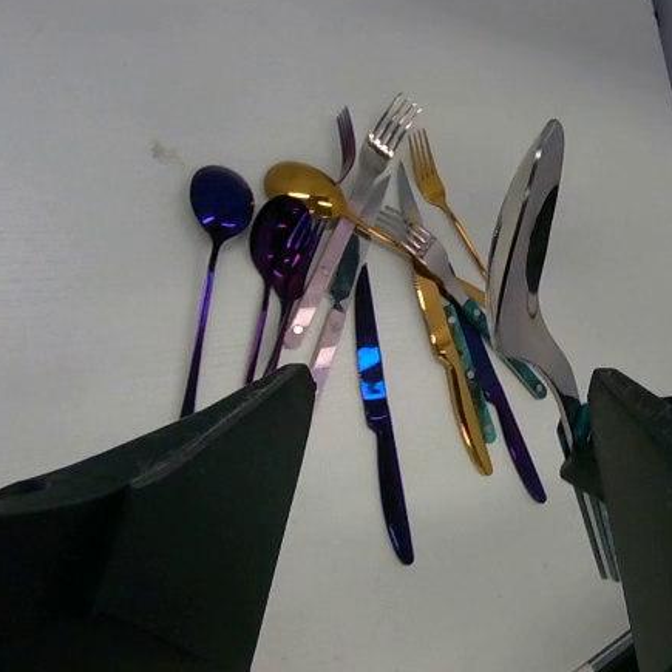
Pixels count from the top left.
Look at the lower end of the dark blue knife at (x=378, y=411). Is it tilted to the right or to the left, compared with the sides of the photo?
Right.
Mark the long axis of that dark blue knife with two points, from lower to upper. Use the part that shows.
(x=404, y=565) and (x=355, y=266)
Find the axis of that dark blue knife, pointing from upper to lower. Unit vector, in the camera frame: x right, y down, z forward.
x=0.16, y=0.98, z=-0.08
